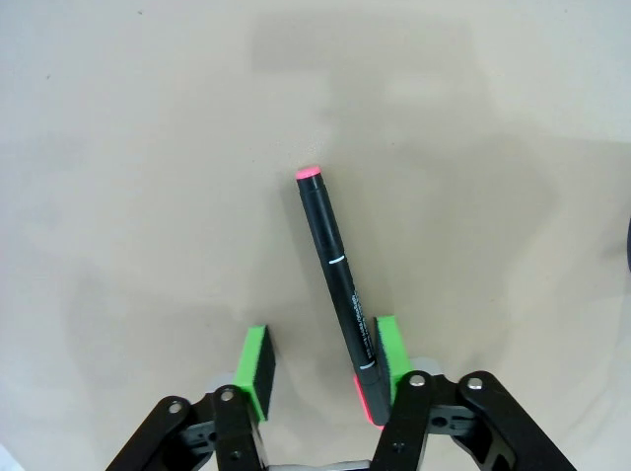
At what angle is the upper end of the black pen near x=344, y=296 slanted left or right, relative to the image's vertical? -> left by 17 degrees
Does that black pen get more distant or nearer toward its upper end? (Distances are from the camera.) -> nearer
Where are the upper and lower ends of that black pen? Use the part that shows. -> x=306, y=168 and x=382, y=424
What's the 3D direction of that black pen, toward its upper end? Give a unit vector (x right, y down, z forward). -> [-0.28, -0.91, -0.31]
